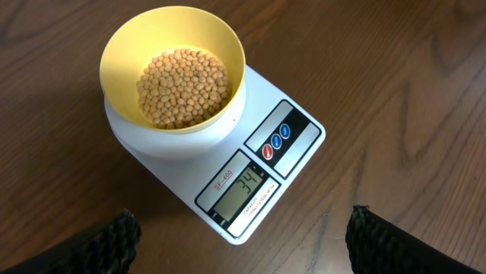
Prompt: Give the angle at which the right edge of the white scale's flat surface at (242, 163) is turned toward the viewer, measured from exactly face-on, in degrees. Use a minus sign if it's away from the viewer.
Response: -6

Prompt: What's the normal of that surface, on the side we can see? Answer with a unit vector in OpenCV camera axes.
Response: (0.11, -0.24, -0.97)

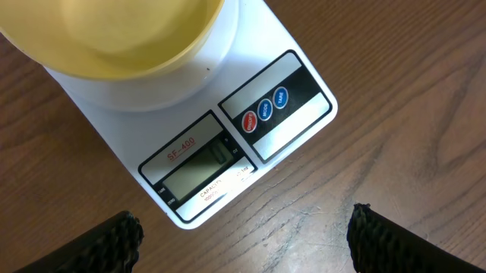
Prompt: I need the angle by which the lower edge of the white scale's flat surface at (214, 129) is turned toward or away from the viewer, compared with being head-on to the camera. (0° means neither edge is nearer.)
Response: 2 degrees away from the viewer

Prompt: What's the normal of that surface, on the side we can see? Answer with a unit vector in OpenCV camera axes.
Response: (0.09, 0.06, -0.99)

